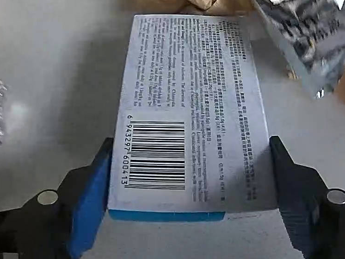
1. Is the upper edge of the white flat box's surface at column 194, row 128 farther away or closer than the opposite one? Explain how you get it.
Normal (right, down, forward): x=0.02, y=-0.45, z=-0.89
Result: Farther away.
